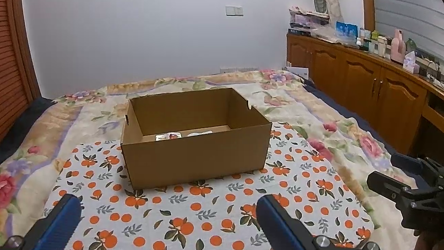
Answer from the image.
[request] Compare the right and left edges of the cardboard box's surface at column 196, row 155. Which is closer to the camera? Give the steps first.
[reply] Normal (right, down, forward): x=0.32, y=0.50, z=-0.80
Result: Left.
